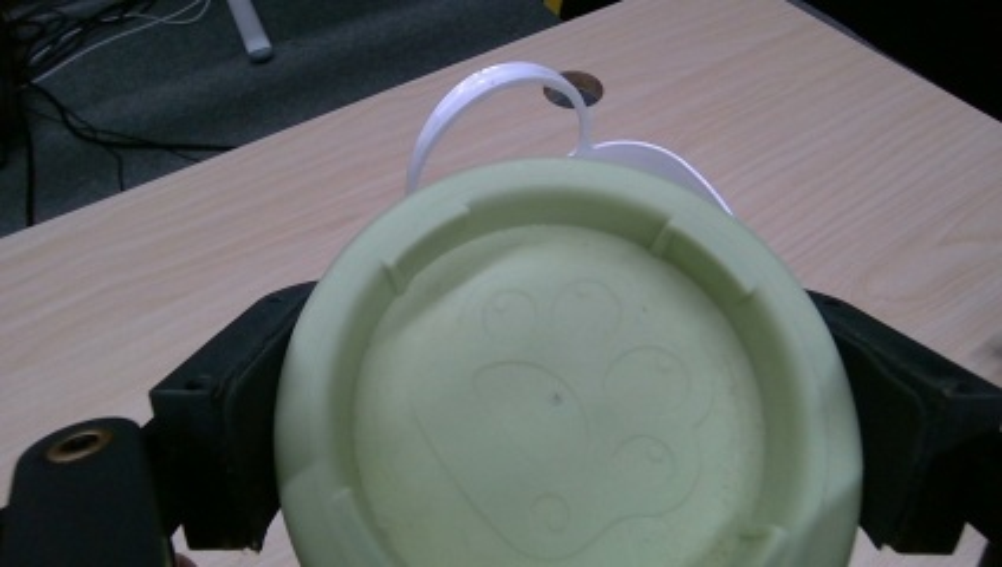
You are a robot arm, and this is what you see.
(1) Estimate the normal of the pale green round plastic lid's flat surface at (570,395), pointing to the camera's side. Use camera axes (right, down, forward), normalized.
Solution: [-0.01, -0.30, -0.95]
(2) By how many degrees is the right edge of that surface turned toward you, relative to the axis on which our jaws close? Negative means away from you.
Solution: 1
